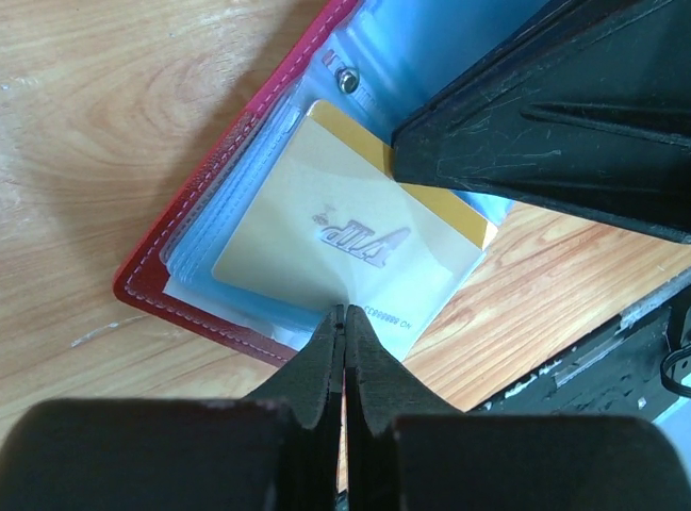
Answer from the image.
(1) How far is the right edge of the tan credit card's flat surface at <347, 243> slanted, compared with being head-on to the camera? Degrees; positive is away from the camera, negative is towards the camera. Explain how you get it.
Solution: Normal (right, down, forward): [0.36, 0.44, -0.82]
Result: 24
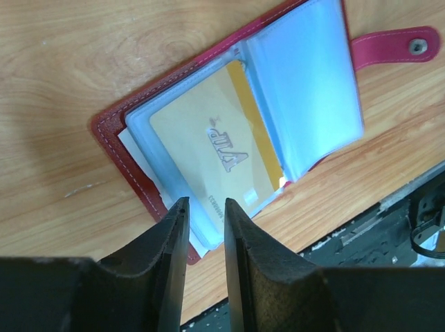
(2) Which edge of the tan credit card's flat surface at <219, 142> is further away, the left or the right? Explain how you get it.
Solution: Normal (right, down, forward): [0.53, 0.27, -0.81]
Result: The right edge.
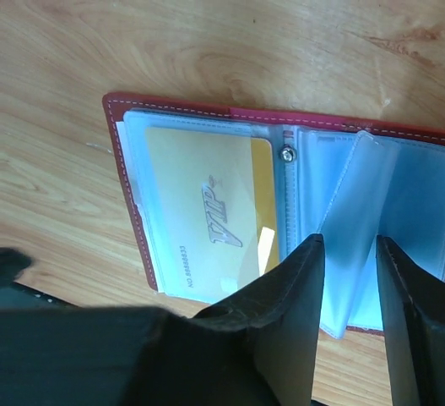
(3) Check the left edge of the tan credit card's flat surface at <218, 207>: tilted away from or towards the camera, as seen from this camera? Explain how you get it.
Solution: Normal (right, down, forward): [-0.48, 0.45, -0.75]
Result: Away from the camera.
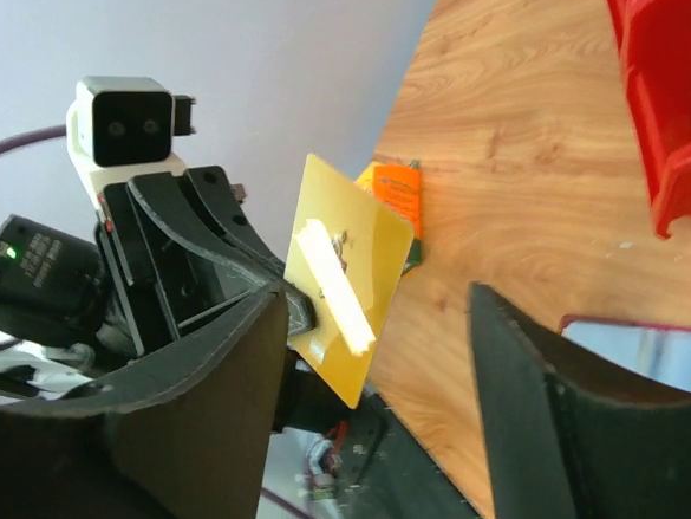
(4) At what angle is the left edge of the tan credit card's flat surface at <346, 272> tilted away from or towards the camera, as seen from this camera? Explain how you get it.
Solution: Normal (right, down, forward): [-0.74, 0.20, -0.64]
Result: Away from the camera by 49°.
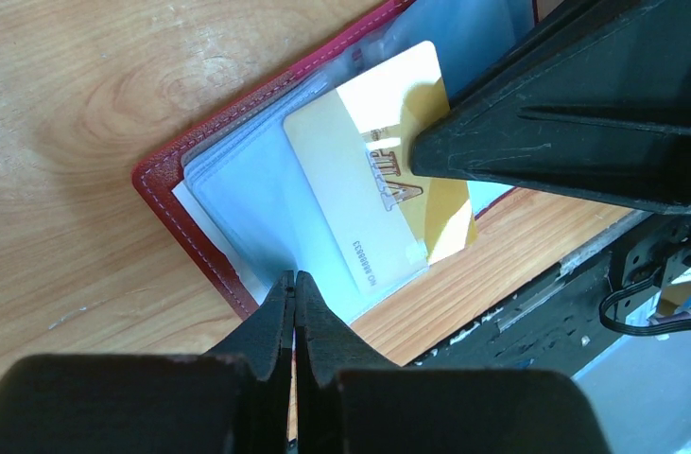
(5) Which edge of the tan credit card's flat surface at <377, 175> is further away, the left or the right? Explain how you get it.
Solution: Normal (right, down, forward): [0.33, 0.40, -0.86]
Result: The right edge.
